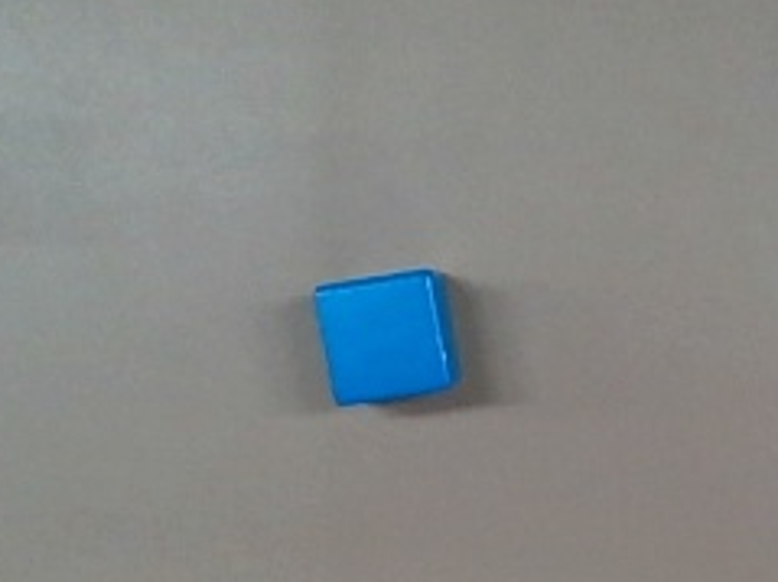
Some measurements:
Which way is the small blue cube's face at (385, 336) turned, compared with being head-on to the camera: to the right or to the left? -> Left.
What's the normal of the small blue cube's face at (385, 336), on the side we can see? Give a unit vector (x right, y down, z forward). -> (-0.17, -0.02, -0.98)
